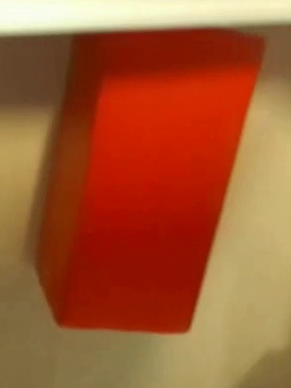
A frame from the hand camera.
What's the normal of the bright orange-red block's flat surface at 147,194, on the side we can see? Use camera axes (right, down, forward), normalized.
[0.21, 0.33, -0.92]
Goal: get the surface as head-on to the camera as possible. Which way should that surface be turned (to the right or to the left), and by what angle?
turn it left by 13°
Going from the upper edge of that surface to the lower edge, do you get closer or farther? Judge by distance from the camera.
farther
